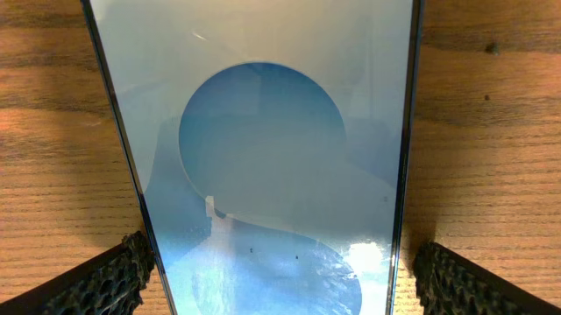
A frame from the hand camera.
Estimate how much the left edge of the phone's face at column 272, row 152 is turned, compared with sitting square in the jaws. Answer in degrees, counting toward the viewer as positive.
-2
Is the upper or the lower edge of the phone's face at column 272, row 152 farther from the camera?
lower
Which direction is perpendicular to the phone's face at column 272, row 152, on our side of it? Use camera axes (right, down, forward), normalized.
(-0.04, 0.36, -0.93)
